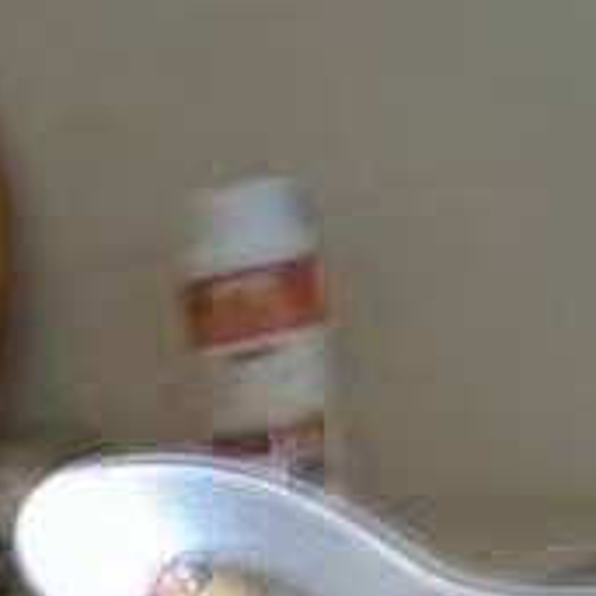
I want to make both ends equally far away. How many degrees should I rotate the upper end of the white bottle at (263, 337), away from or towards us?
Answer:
turn it towards us by 4 degrees
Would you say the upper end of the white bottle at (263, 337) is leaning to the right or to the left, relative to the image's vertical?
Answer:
left
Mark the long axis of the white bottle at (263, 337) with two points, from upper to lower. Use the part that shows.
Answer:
(238, 183) and (286, 486)
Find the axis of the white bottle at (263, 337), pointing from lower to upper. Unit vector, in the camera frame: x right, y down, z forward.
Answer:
(-0.18, -0.98, 0.09)
